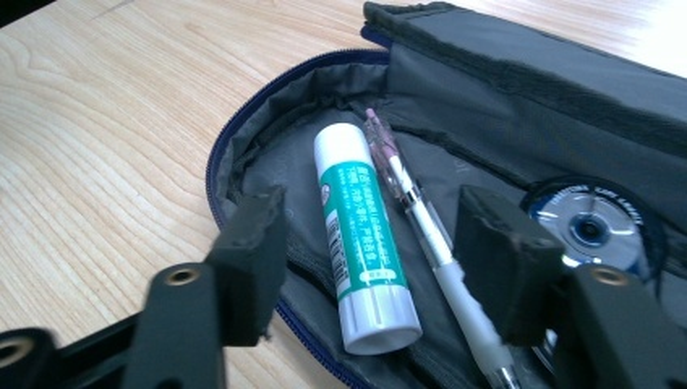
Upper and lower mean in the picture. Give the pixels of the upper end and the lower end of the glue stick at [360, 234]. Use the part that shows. [334, 124] and [387, 352]
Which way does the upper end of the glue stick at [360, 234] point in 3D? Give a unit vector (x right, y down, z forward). x=-0.17, y=-0.78, z=0.61
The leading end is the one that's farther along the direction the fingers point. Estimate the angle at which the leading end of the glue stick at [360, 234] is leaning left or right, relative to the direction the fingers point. 12° left.
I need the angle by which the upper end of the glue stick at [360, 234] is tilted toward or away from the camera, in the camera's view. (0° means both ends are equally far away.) 34° away.
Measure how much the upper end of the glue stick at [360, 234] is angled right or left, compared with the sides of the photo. 13° left.
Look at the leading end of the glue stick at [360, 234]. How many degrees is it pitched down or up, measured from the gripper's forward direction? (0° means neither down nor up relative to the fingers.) 34° up.
